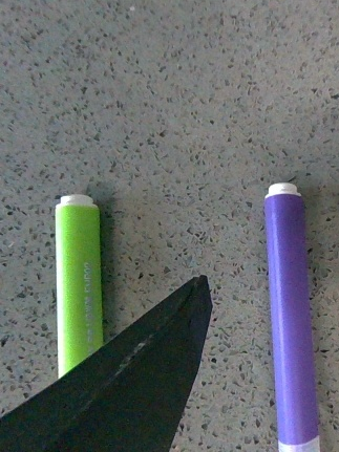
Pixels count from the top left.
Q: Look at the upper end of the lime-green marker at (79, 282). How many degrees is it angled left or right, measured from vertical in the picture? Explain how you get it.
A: Ends: upper (76, 195); lower (82, 372)
Result: 2° left.
